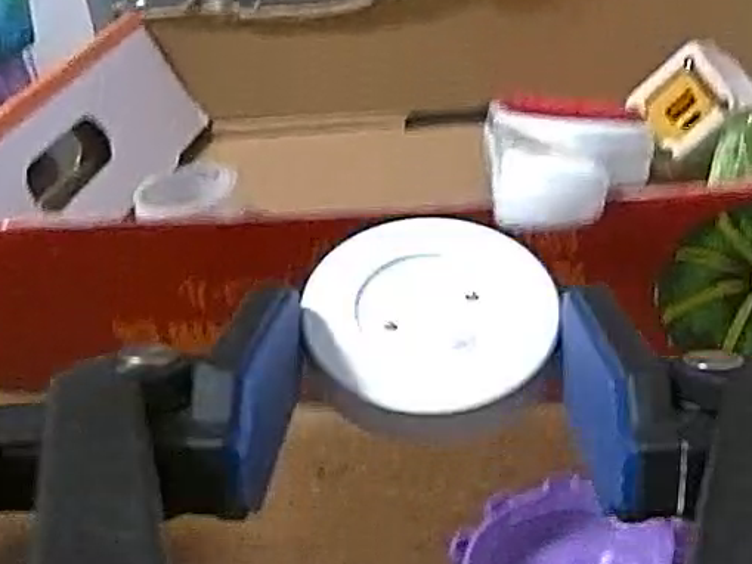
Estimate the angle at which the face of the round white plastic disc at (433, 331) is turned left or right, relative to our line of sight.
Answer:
left by 1 degree
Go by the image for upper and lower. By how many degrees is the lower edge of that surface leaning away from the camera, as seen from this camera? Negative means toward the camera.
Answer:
-43
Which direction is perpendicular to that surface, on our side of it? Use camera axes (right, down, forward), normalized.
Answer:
[-0.05, -0.71, -0.70]
